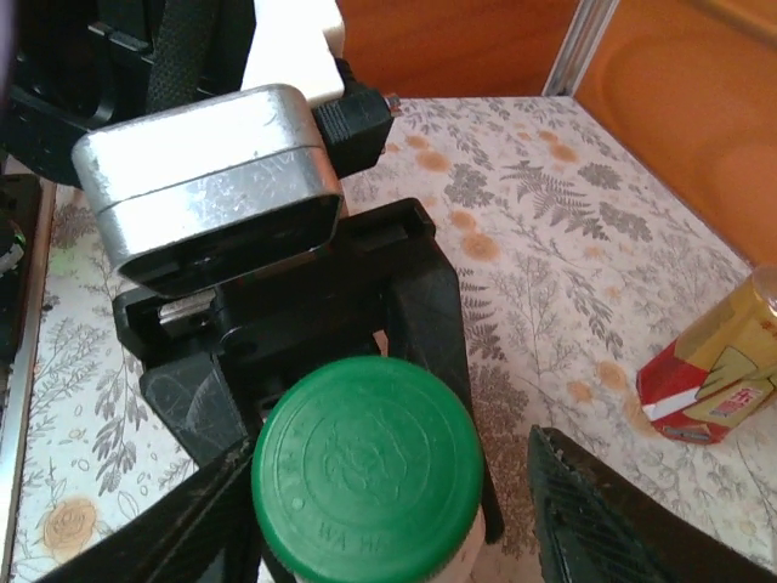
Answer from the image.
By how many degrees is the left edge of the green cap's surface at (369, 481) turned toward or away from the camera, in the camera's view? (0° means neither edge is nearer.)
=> Away by 2 deg.
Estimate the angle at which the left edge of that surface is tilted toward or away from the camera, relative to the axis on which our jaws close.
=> Toward by 1 deg.
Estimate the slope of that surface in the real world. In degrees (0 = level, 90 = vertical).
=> 15 deg.
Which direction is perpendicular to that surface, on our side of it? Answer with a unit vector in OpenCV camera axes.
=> (0.00, -0.49, -0.87)
